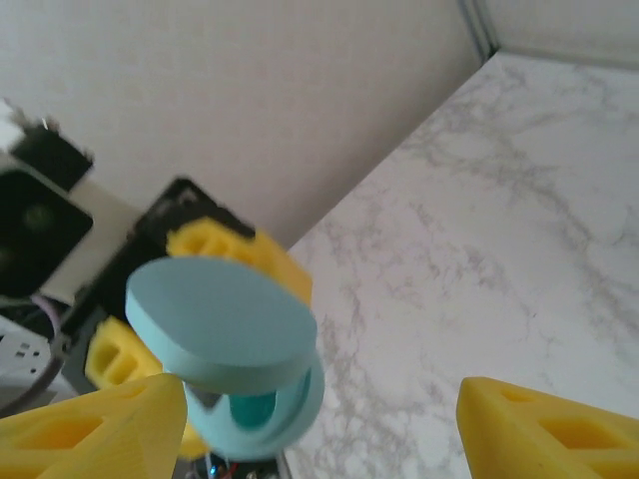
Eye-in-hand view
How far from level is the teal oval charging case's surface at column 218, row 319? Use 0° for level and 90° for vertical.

54°

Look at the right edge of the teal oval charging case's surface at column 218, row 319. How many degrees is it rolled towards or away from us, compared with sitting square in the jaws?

Away by 16°

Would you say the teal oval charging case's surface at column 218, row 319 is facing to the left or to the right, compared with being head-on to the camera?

Right

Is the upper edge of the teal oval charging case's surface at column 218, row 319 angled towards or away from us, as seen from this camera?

Away

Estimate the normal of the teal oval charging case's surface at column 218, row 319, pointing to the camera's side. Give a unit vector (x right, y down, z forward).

(0.27, -0.85, -0.45)

